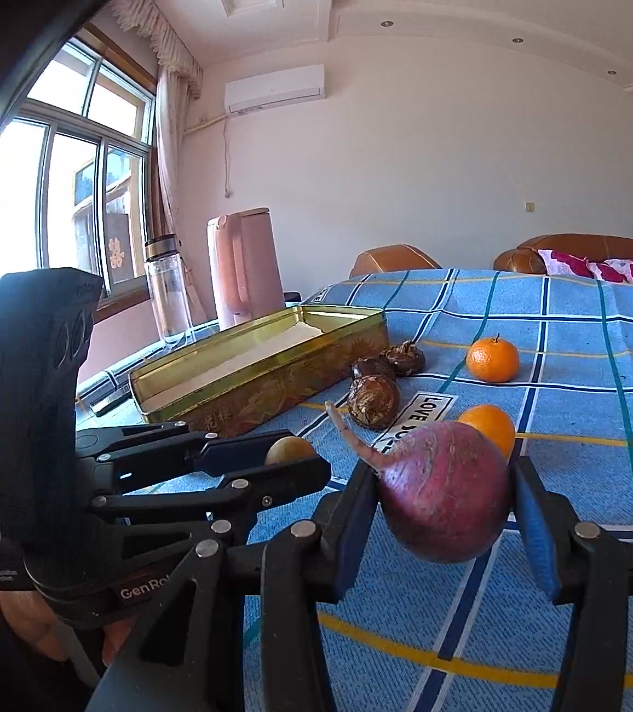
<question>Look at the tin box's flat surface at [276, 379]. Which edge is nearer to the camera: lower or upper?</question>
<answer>upper</answer>
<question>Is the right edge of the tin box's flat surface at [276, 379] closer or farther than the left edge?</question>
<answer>farther</answer>
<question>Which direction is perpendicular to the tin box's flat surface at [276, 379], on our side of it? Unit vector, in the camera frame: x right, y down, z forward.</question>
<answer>x=0.59, y=0.13, z=-0.80</answer>
